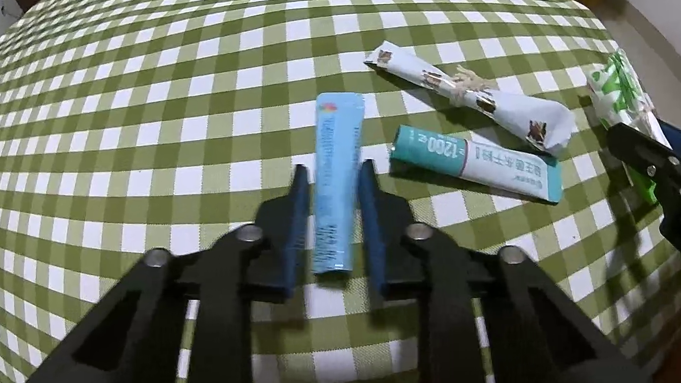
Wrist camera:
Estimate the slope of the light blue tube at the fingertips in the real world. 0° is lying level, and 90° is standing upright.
1°
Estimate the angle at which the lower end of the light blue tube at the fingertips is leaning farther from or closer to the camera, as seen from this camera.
23° closer to the camera
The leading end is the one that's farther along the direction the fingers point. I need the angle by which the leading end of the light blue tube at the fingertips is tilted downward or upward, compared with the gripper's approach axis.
38° upward
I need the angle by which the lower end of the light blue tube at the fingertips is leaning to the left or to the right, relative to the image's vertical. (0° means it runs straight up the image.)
2° to the left
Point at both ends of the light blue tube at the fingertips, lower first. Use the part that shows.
x=331, y=276 and x=339, y=92
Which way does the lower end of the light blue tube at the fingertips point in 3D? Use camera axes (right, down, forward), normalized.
(-0.03, 0.94, -0.33)
